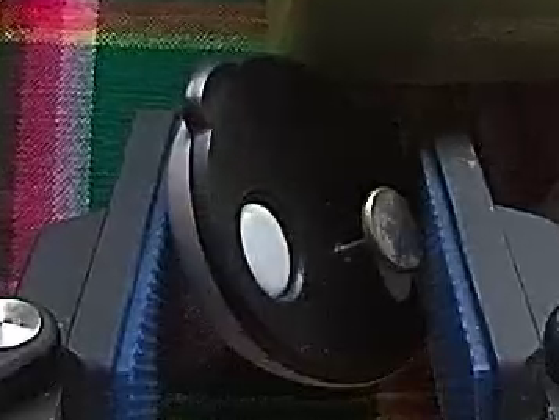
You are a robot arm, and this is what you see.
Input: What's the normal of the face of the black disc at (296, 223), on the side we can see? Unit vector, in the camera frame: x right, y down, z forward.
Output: (0.61, -0.24, -0.76)
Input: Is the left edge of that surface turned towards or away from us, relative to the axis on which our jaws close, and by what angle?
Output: 37° towards.
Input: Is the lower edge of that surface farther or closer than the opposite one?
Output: Closer.
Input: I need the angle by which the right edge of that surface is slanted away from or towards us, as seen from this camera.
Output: 40° away.
